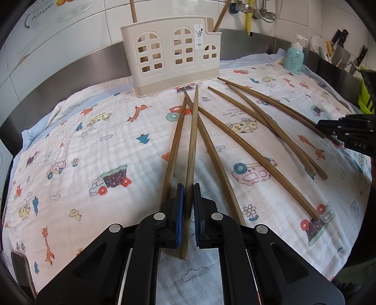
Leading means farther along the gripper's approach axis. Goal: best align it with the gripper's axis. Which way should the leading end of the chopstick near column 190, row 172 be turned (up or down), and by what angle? Turn it down by 36°.
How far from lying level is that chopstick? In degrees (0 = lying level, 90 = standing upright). 0°.
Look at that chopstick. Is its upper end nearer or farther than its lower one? Farther.
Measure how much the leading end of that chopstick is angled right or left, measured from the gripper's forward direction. Right by 5°.
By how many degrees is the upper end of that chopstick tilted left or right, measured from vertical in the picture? Right by 4°.
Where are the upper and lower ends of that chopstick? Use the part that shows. column 197, row 85 and column 183, row 259
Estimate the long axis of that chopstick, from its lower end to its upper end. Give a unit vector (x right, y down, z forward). (0.08, -0.78, 0.62)
